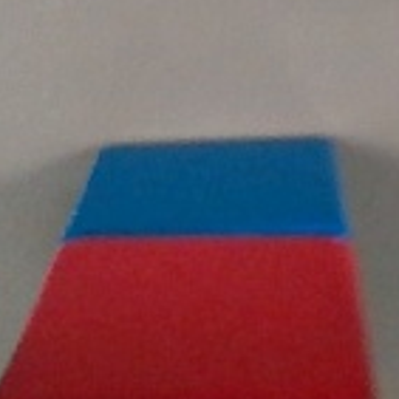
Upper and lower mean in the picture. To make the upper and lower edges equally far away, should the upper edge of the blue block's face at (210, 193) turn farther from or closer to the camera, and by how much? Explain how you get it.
Normal (right, down, forward): [-0.04, -0.91, -0.40]
Result: Turn it 66 degrees closer to the camera
